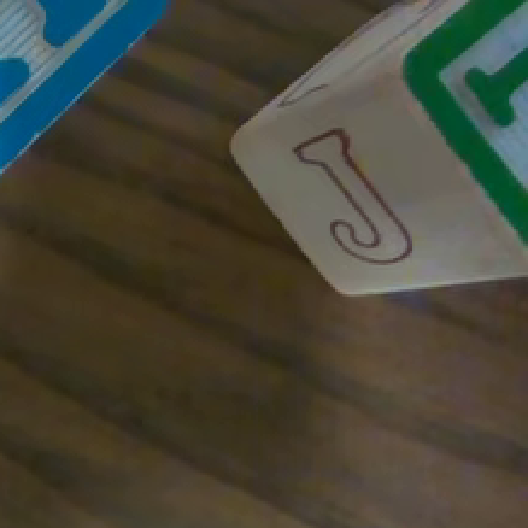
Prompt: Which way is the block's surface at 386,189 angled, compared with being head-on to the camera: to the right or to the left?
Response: left

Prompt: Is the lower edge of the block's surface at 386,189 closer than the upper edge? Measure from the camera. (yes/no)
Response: no

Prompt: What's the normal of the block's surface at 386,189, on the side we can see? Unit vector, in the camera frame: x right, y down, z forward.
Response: x=-0.63, y=0.60, z=-0.49

